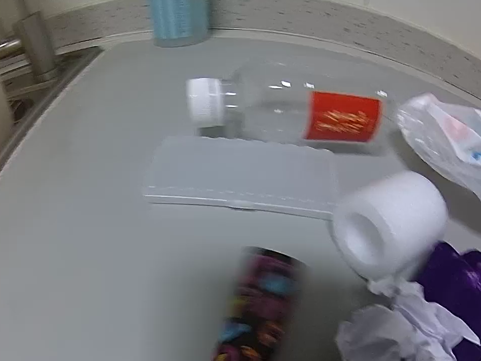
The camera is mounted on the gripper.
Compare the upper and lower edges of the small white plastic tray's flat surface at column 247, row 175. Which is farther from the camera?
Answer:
Upper.
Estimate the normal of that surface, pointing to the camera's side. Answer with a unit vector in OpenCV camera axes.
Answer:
(0.00, -0.63, -0.78)
